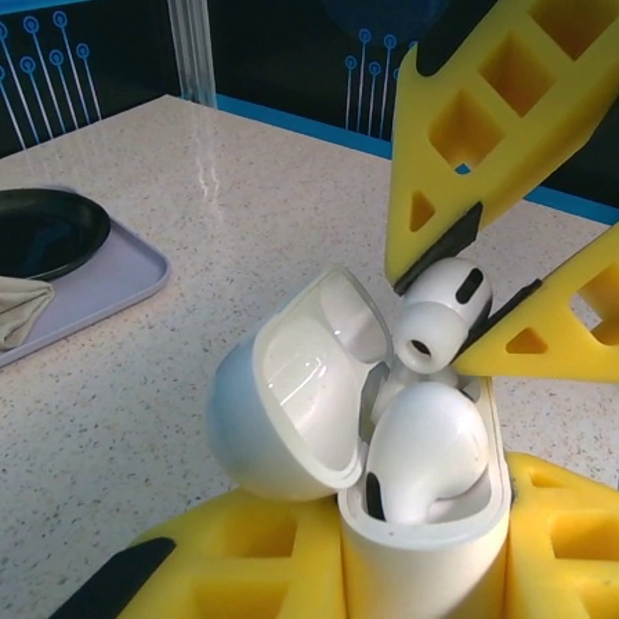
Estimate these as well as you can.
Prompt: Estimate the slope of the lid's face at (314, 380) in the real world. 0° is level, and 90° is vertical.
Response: 50°

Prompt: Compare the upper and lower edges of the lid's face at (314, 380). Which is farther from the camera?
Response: the upper edge

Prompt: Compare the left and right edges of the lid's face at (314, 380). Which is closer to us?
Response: the left edge

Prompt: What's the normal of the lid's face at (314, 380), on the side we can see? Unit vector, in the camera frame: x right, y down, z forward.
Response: x=0.76, y=-0.50, z=-0.41

